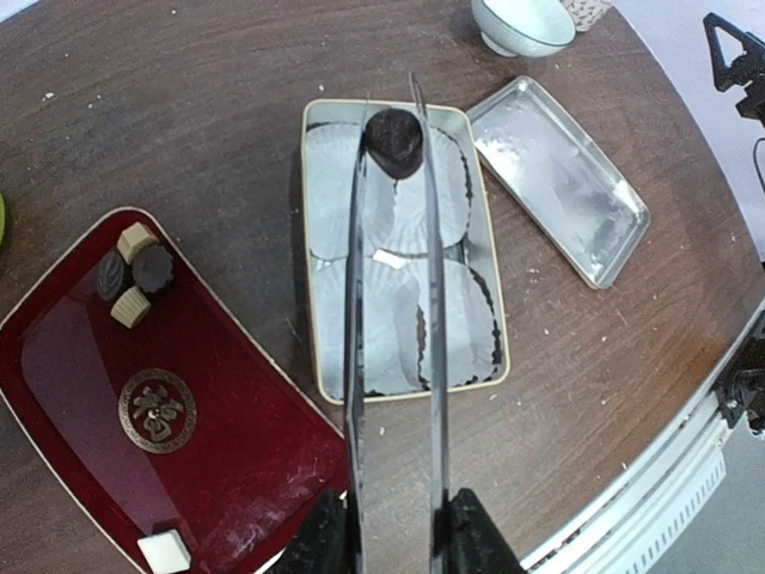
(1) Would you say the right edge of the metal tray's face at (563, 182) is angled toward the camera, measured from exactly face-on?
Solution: no
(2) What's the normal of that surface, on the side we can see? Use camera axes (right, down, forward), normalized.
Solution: (0.20, -0.21, -0.96)
